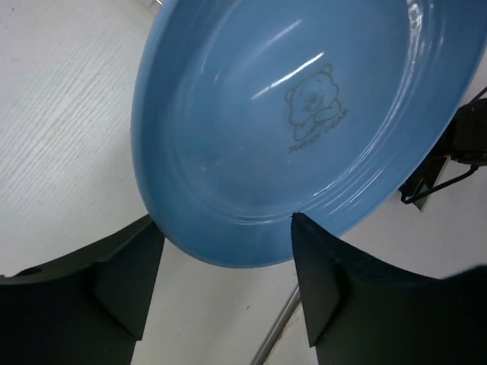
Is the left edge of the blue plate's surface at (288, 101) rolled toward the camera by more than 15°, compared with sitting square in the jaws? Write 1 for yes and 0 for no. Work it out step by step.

Normal (right, down, forward): (0.48, 0.53, -0.70)
Line between the fingertips: (1.00, 0.00, 0.01)
Result: 1

